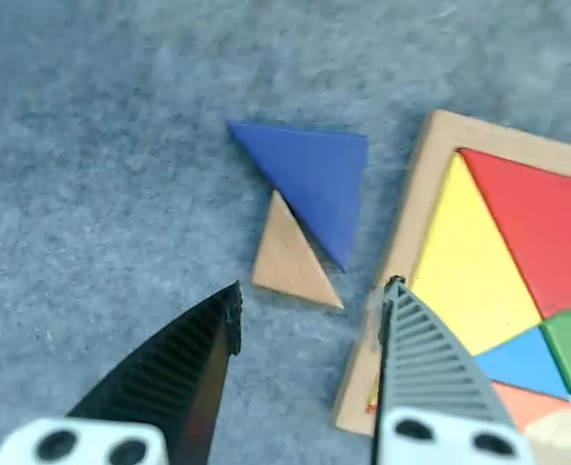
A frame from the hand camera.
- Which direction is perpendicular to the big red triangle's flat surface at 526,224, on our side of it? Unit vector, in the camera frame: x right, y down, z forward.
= [0.09, 0.19, -0.98]
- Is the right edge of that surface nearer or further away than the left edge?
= further away
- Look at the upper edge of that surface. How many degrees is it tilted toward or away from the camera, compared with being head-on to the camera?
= 12° toward
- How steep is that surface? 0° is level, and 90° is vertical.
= 2°
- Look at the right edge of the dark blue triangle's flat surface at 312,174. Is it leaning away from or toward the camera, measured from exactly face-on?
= away
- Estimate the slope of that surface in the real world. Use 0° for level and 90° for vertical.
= 3°
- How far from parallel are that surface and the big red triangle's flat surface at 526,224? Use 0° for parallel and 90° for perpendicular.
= 0°
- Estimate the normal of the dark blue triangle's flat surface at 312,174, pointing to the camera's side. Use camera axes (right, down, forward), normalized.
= [0.10, 0.19, -0.98]
